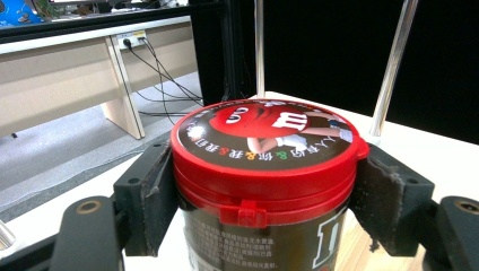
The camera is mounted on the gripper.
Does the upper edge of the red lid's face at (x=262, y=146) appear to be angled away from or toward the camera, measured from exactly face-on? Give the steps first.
Normal (right, down, forward): x=-0.02, y=-0.87, z=-0.49
Result: Away from the camera.
